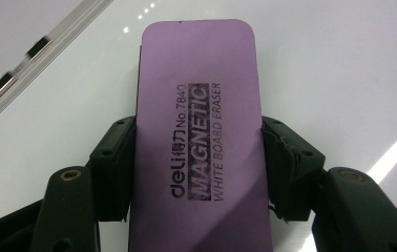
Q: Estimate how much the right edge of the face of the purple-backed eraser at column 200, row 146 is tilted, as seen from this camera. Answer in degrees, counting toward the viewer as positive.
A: -3
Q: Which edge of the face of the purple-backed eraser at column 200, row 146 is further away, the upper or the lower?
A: Upper.
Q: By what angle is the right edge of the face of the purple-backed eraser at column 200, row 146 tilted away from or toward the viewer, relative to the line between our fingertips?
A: 4 degrees toward.
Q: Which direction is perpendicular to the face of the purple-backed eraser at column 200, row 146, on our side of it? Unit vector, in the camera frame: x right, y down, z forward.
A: [0.04, -0.26, -0.96]
